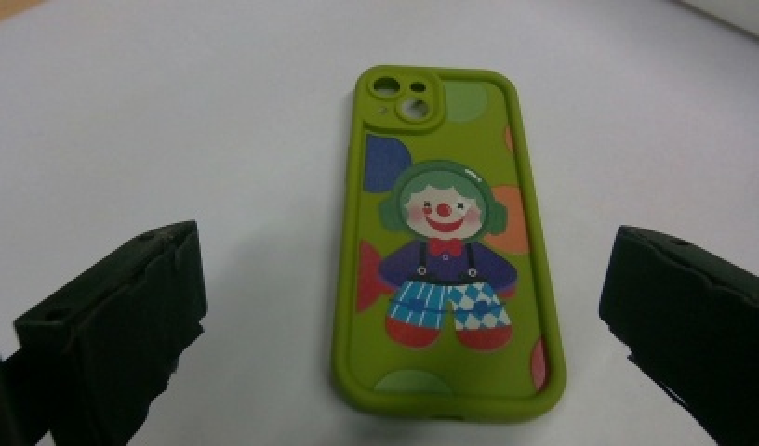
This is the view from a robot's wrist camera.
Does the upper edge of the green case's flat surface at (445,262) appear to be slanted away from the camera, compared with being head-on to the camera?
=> Yes.
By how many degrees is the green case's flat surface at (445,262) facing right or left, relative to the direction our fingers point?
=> 1° right.
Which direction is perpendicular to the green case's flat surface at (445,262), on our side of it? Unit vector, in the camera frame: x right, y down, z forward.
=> [0.05, -0.47, -0.88]
